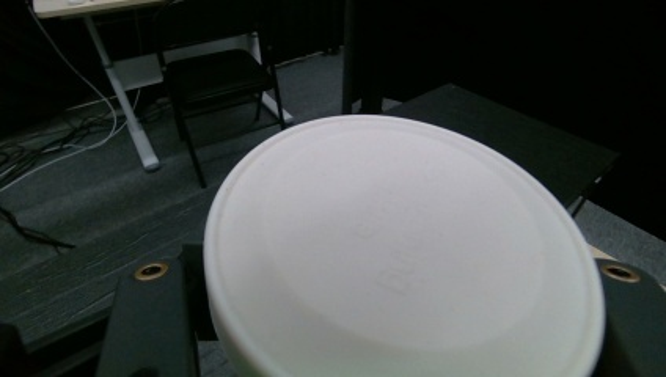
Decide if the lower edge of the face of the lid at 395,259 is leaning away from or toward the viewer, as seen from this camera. toward
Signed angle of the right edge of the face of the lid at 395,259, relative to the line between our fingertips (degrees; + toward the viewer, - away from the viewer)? -2
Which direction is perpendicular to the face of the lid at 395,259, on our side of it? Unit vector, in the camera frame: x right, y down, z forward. x=0.03, y=-0.69, z=-0.72
